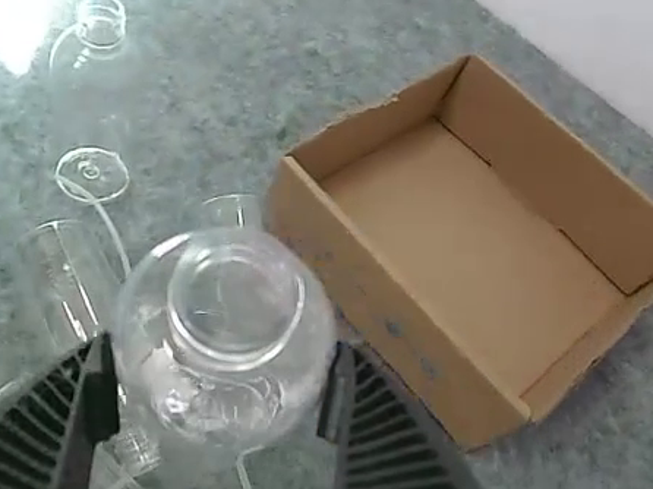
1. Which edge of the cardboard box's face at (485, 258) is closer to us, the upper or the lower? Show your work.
Normal (right, down, forward): x=0.30, y=-0.52, z=-0.80
Result: The lower edge
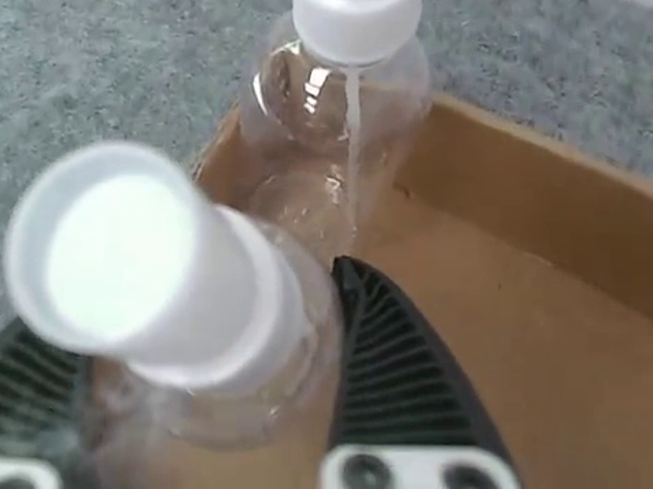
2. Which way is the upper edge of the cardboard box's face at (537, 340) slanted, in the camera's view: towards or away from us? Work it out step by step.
Normal (right, down, forward): x=0.13, y=-0.34, z=-0.93
Result: Away from us
